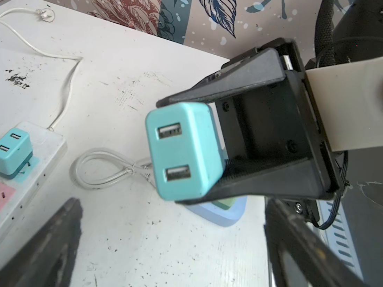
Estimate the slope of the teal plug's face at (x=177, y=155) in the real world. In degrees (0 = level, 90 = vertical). 53°
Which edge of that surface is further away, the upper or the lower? lower
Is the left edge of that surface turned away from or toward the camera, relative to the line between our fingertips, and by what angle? 19° away
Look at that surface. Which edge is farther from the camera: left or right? left
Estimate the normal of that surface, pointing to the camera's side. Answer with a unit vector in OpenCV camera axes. x=-0.24, y=0.19, z=-0.95
